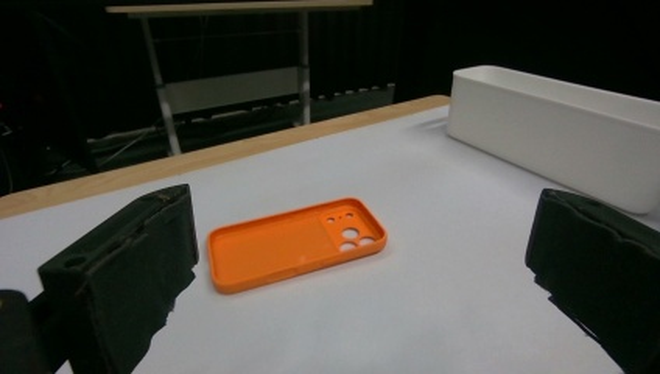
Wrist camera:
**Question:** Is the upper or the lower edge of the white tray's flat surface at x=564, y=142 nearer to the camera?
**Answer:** Upper

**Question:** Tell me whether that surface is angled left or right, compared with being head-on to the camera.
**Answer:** Left

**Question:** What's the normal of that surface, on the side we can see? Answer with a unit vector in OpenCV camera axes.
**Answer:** (-0.82, 0.35, -0.45)

